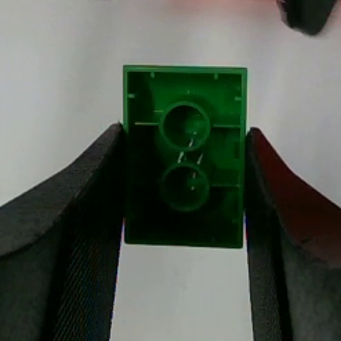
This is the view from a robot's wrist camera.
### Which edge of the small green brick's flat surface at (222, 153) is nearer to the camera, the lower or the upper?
upper

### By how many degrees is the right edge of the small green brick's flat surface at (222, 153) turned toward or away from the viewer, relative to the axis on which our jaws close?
toward by 4 degrees

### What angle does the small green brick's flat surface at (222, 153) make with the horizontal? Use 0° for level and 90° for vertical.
30 degrees

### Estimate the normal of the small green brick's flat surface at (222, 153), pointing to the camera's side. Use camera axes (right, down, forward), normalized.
(-0.15, 0.21, -0.97)

